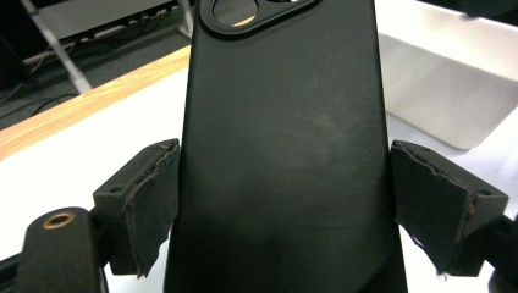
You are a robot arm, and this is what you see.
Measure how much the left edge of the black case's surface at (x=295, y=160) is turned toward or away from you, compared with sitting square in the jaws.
0 degrees
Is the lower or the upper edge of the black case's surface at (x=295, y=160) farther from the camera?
Upper
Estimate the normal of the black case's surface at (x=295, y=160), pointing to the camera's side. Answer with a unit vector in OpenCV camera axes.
(0.00, -0.25, -0.97)
